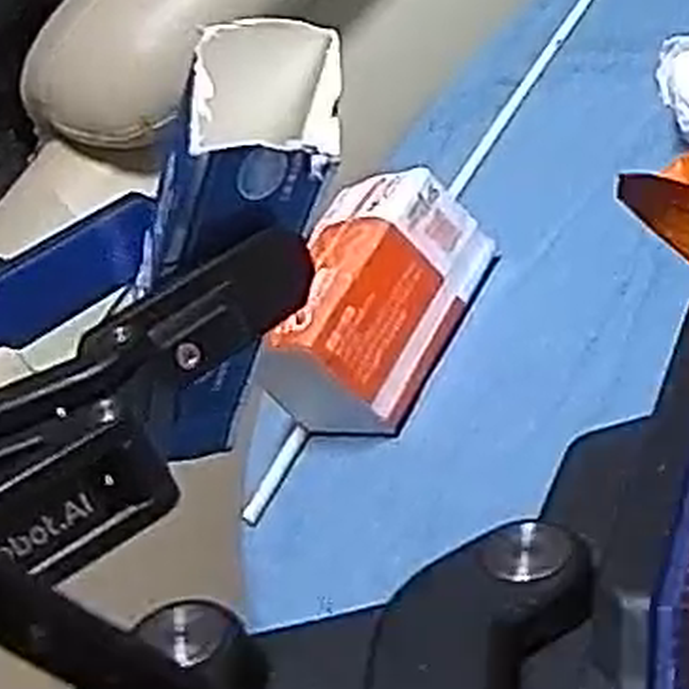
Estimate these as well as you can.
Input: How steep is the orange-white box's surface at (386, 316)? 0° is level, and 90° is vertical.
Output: 81 degrees
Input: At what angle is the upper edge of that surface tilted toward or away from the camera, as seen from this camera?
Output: Away from the camera by 12 degrees
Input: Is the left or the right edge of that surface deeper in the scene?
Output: The right edge
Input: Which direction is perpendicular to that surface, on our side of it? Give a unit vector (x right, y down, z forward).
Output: x=0.42, y=-0.17, z=-0.89
